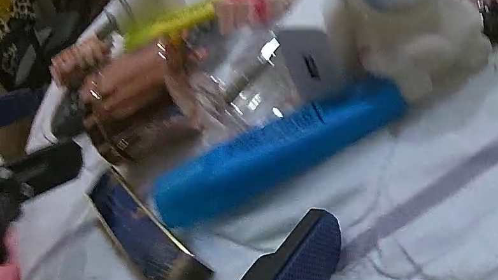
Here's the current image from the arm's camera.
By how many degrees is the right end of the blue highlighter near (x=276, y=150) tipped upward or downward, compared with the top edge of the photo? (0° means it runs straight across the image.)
29° up
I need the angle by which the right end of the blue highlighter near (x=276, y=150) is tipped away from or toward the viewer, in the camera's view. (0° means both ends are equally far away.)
6° toward
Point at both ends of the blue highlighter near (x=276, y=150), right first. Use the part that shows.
(x=399, y=87) and (x=160, y=217)
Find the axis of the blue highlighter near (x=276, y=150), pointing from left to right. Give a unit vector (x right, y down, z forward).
(0.88, -0.45, -0.15)
